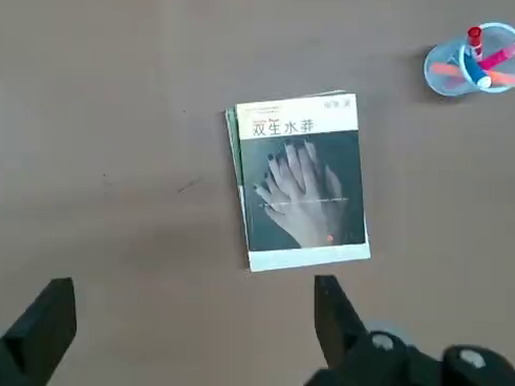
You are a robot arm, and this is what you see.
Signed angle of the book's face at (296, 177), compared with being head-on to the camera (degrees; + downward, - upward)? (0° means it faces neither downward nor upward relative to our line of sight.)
11

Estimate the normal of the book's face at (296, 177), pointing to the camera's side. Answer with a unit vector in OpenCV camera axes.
(0.02, 0.23, -0.97)

